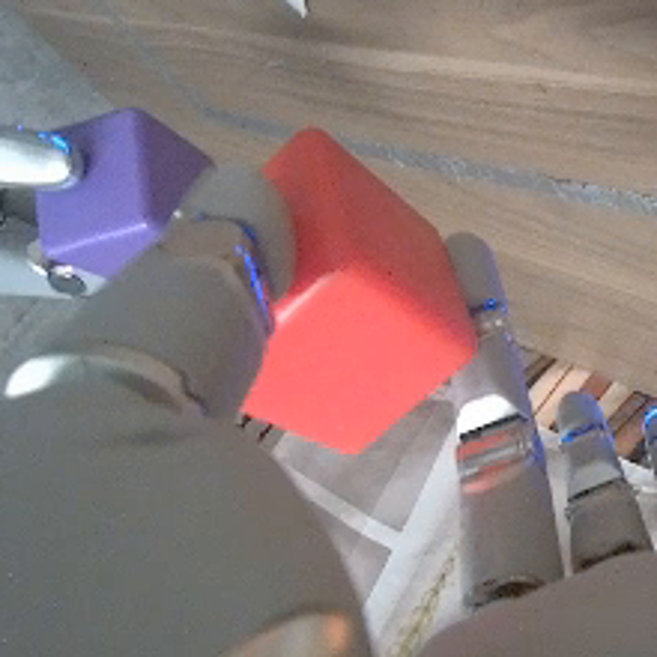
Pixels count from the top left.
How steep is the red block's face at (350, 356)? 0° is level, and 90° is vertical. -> 56 degrees
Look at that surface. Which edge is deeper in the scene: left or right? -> Right
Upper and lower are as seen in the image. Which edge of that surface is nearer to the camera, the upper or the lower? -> Upper
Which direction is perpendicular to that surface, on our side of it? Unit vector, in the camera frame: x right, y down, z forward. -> [0.13, 0.64, -0.76]
